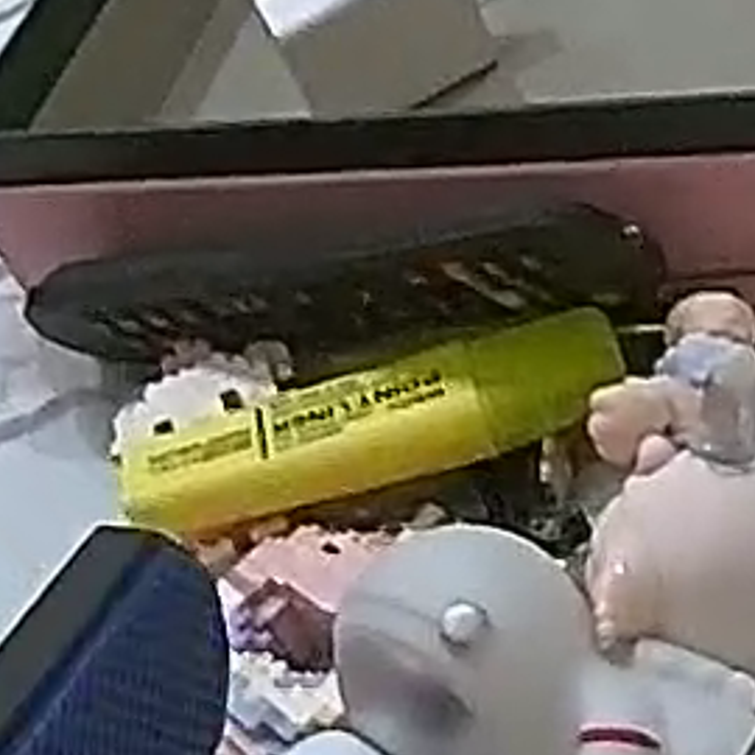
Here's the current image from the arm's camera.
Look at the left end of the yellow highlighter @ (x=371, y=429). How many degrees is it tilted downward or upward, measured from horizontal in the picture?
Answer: 16 degrees downward
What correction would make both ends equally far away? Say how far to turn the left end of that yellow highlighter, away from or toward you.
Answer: turn it 5 degrees toward me
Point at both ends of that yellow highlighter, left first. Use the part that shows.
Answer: (x=117, y=499) and (x=626, y=355)
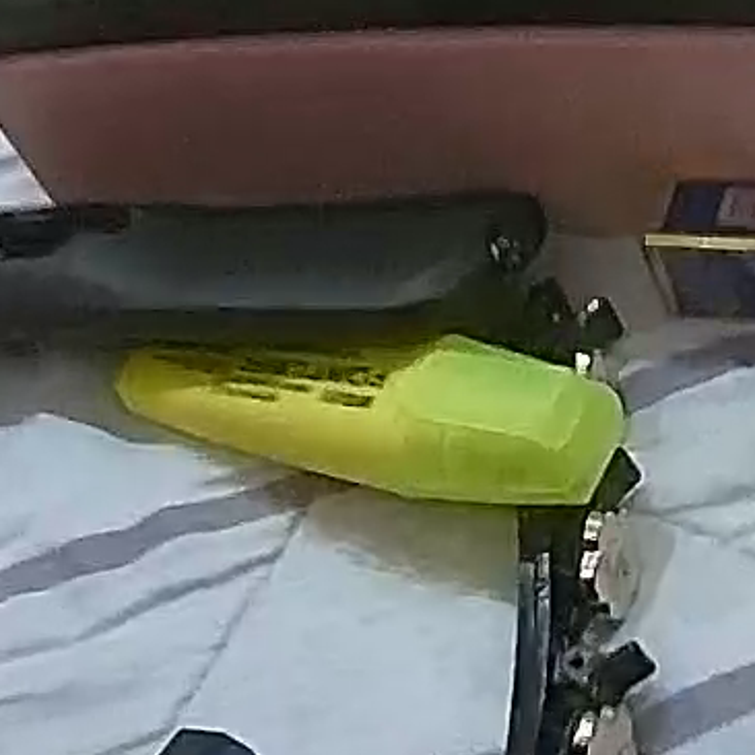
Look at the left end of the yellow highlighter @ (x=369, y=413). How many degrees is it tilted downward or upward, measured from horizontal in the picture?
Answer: 7 degrees upward
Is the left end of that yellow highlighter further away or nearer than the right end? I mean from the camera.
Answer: further away
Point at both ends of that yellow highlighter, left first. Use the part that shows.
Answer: (x=118, y=380) and (x=622, y=444)
